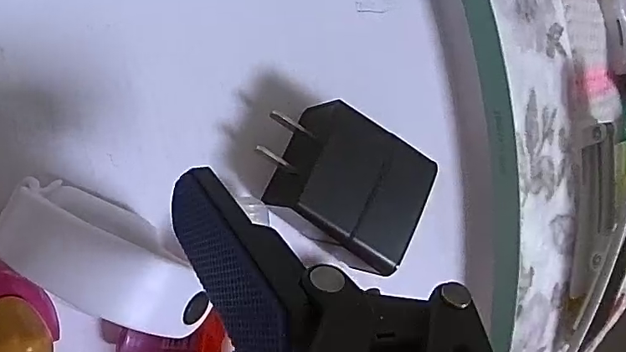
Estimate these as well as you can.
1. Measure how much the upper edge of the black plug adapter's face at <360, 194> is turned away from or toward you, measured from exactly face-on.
4 degrees toward
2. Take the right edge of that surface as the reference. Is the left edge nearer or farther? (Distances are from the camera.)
nearer
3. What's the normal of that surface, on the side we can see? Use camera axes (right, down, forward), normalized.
x=0.46, y=0.02, z=-0.89
